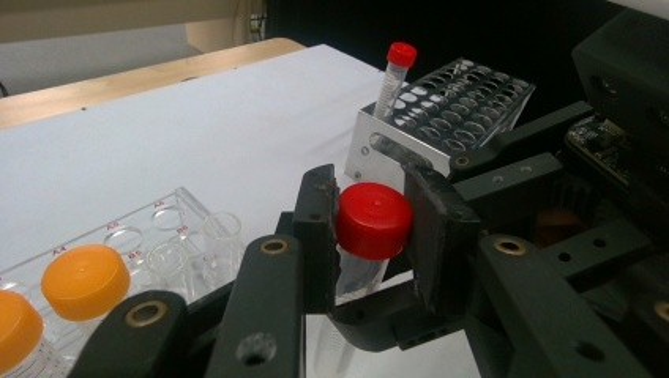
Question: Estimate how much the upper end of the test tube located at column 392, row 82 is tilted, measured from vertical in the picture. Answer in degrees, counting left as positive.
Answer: -18

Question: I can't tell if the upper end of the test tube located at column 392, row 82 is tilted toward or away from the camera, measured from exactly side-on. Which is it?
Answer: Toward

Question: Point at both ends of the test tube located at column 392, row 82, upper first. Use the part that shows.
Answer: column 405, row 43 and column 380, row 119

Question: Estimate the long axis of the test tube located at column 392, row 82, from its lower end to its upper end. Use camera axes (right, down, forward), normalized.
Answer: x=0.17, y=-0.65, z=-0.74

